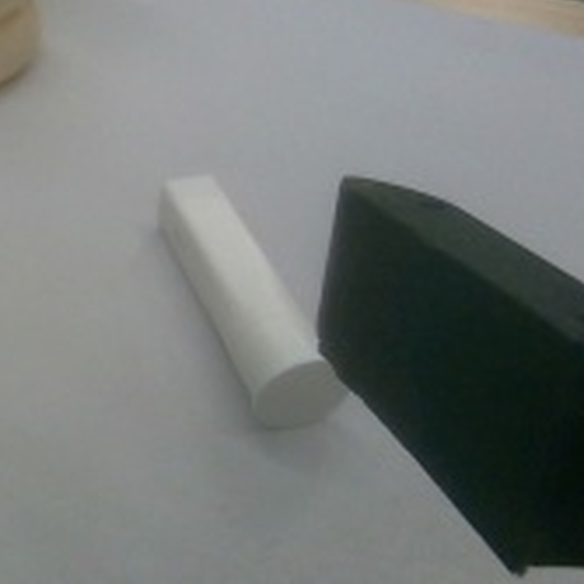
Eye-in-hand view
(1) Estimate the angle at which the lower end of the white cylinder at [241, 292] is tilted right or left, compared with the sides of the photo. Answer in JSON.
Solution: {"direction": "right", "degrees": 31}
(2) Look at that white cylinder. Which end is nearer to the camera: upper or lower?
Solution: The lower end
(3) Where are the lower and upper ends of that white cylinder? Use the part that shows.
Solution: [314, 417] and [173, 179]
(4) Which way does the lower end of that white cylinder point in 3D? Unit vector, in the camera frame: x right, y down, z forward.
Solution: x=0.41, y=0.66, z=-0.63
